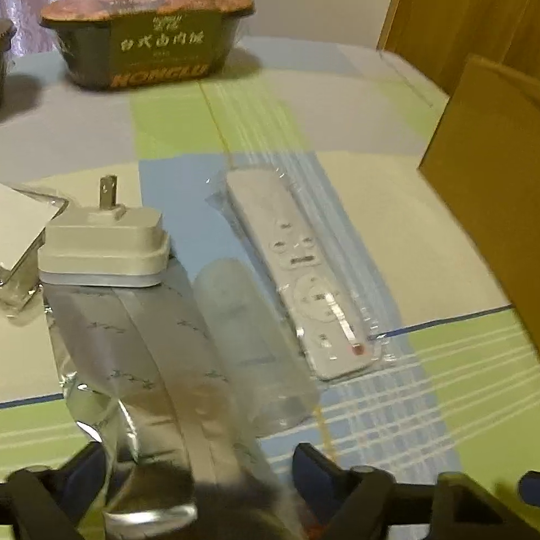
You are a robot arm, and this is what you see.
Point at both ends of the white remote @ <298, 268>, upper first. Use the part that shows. <244, 163> and <347, 376>
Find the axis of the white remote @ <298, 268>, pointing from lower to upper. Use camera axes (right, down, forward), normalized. x=-0.37, y=-0.82, z=0.44
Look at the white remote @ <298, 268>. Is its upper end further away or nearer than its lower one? further away
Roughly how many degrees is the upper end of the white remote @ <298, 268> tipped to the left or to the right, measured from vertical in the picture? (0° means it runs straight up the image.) 26 degrees to the left
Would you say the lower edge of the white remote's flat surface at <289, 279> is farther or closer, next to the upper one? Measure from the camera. closer
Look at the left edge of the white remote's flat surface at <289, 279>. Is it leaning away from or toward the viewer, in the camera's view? toward the viewer
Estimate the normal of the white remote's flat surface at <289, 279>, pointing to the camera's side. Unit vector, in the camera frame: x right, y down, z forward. x=0.25, y=-0.54, z=-0.80
